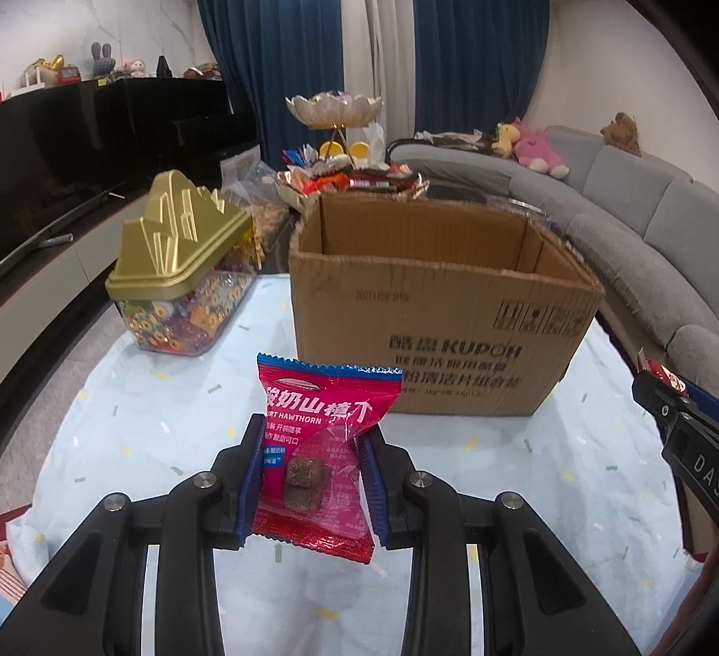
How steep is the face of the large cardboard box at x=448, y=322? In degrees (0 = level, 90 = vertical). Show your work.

Normal (right, down, forward): (-0.05, 0.64, -0.76)
Up: (0.05, -0.77, -0.64)
Result: 90°

